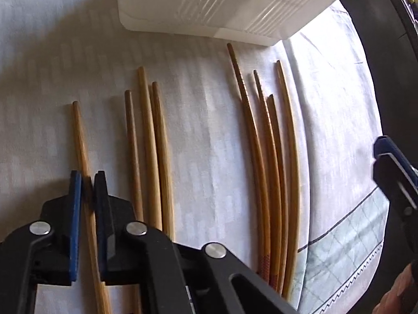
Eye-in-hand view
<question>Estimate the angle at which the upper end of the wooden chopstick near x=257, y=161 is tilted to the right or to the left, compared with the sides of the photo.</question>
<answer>left by 9°</answer>
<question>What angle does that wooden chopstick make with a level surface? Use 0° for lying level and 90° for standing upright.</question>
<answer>0°</answer>
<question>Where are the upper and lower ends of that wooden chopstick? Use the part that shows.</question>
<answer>x=227, y=43 and x=263, y=282</answer>
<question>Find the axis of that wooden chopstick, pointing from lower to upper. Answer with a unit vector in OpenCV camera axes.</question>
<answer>x=-0.18, y=-0.98, z=0.01</answer>
